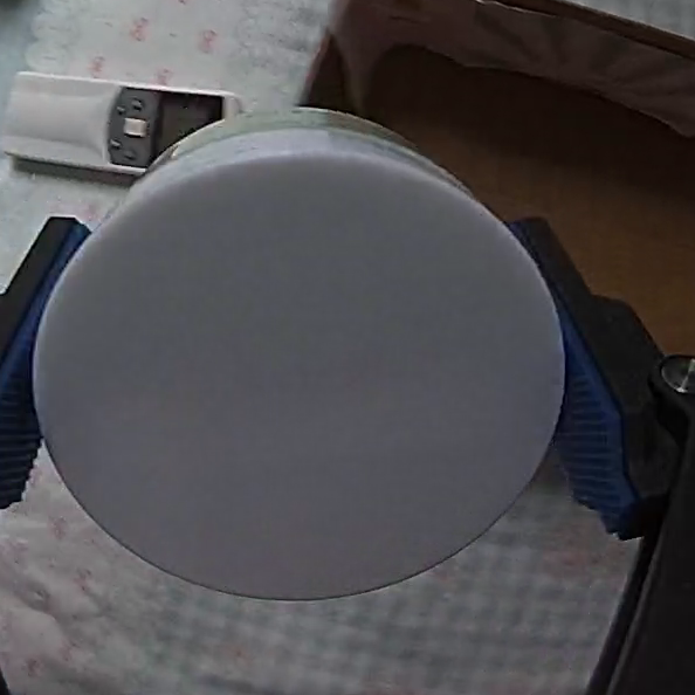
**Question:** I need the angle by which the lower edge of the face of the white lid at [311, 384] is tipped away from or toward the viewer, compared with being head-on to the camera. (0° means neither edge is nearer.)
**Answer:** 24° away from the viewer

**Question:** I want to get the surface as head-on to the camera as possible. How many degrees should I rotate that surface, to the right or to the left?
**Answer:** turn it 3° to the left

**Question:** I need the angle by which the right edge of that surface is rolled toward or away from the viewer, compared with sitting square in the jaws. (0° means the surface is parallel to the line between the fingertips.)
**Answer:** 1° away from the viewer

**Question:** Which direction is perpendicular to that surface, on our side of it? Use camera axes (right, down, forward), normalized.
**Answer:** (0.09, 0.36, -0.93)

